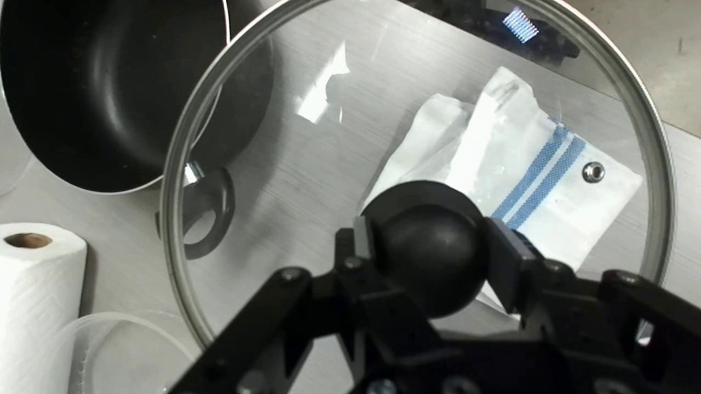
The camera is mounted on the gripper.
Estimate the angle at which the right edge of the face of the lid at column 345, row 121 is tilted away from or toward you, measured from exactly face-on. 18 degrees toward me.
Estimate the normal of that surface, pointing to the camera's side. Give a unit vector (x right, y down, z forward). (-0.29, 0.06, -0.96)
